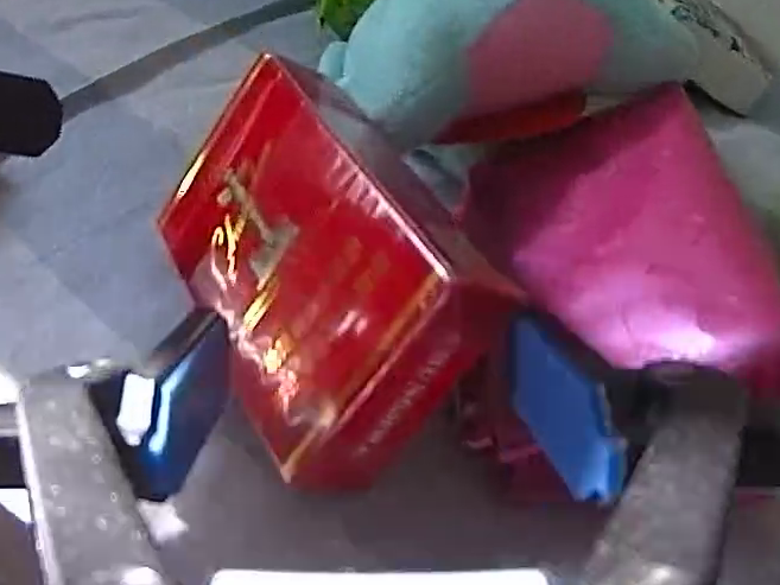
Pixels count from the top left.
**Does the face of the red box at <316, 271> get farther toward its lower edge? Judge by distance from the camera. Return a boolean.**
false

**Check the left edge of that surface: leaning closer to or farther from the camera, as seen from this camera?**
farther from the camera

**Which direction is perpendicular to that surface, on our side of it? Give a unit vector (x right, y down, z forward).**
x=-0.68, y=-0.19, z=-0.70

